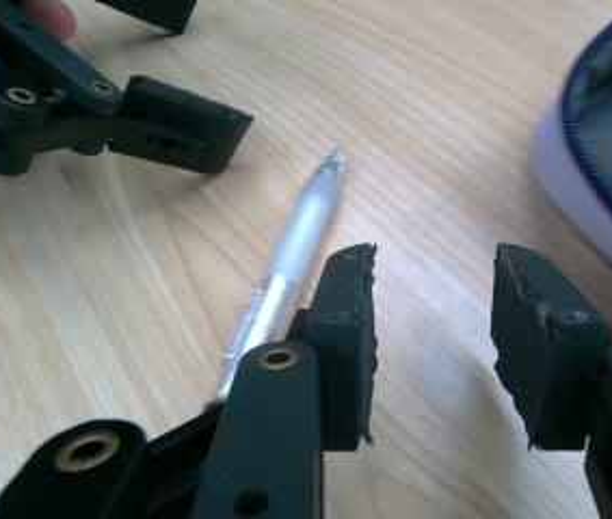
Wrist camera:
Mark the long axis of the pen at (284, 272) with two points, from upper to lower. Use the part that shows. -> (344, 152) and (219, 402)
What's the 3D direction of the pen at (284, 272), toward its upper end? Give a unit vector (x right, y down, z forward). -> (0.39, -0.82, 0.41)
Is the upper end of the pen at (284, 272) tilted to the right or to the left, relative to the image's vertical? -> right
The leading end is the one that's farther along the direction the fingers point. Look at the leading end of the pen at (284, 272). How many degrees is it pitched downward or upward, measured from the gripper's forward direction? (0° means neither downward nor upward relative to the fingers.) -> up by 42 degrees
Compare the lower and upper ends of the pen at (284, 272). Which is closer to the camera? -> lower
